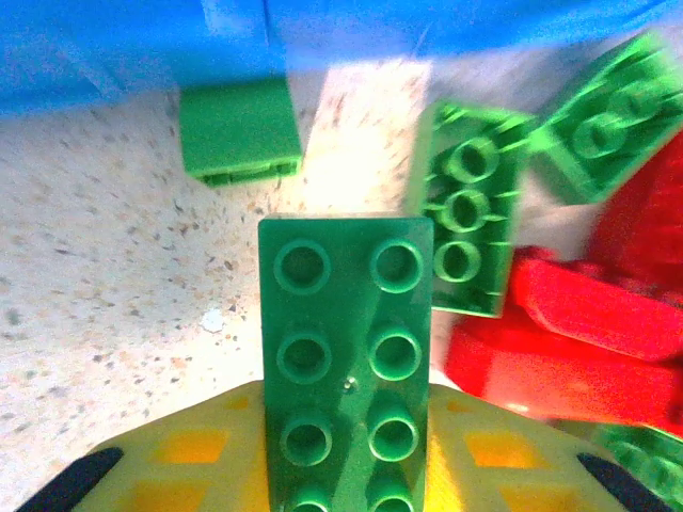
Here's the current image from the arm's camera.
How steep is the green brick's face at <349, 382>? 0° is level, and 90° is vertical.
5 deg

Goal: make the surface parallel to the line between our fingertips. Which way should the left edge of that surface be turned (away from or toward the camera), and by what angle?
Turn it away from the camera by 3 deg

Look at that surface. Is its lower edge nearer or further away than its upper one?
Further away

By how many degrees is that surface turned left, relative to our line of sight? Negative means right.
-3

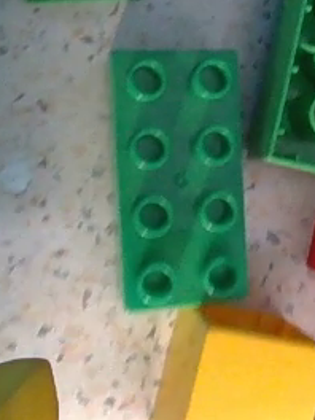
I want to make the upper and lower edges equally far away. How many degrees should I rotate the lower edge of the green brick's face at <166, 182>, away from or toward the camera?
Turn it toward the camera by 1 deg

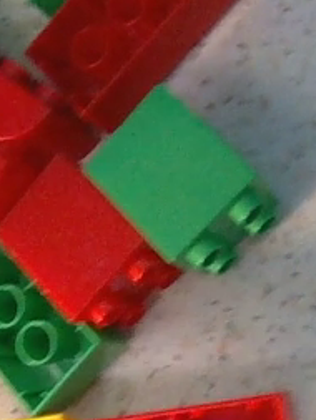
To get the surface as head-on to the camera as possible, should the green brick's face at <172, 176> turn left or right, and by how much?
Turn it right by 20 deg

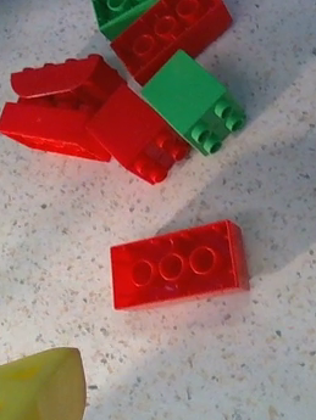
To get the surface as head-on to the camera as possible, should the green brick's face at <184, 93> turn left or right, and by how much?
Turn it right by 26 deg

